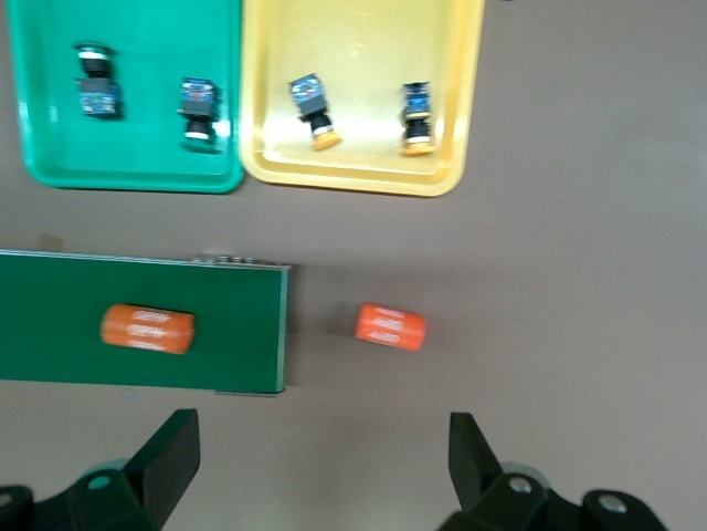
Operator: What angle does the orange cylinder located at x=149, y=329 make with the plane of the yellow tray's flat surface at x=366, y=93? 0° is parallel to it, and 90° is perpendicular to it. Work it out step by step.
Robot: Ends: left x=102, y=322; right x=193, y=336
Axis, right to left (right, down, forward): (-0.99, -0.15, 0.00)
Other normal: (0.02, 0.19, -0.98)
Result: 3 degrees
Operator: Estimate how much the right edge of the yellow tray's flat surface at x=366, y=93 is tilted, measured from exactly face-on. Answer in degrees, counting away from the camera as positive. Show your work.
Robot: Normal (right, down, forward): (0.02, 0.19, -0.98)
Result: 3
